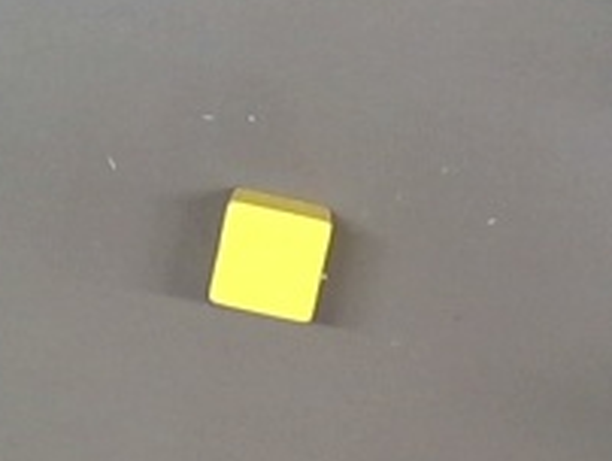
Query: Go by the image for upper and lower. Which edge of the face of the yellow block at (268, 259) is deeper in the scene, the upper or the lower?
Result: The lower edge
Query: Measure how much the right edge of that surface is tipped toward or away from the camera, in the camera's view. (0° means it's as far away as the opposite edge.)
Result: 4° toward the camera
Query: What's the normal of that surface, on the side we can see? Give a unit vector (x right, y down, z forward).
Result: (-0.04, 0.19, -0.98)
